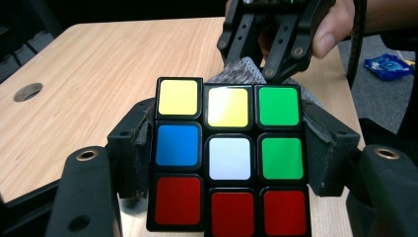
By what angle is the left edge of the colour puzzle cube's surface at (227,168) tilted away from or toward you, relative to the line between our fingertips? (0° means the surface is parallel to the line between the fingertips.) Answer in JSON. {"direction": "none", "degrees": 0}
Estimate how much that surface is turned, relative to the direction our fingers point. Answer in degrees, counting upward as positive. 33
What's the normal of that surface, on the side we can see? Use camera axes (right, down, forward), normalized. x=0.01, y=-0.27, z=-0.96
